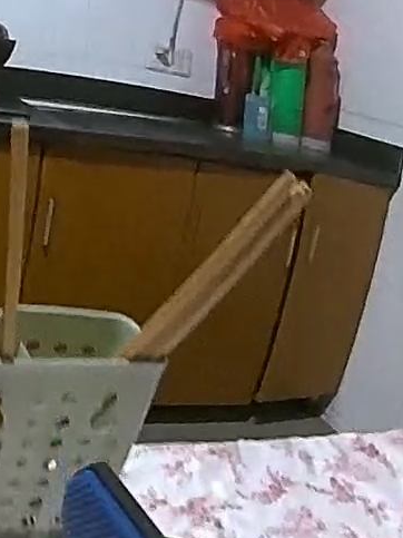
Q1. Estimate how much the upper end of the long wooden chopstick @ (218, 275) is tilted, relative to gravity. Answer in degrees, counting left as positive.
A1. -29

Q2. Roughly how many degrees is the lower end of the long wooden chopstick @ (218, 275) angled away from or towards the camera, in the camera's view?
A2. 19° away

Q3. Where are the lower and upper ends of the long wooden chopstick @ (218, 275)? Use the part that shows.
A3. (129, 366) and (300, 180)

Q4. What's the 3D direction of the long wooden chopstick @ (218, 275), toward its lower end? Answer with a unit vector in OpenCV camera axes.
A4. (-0.66, 0.67, 0.32)

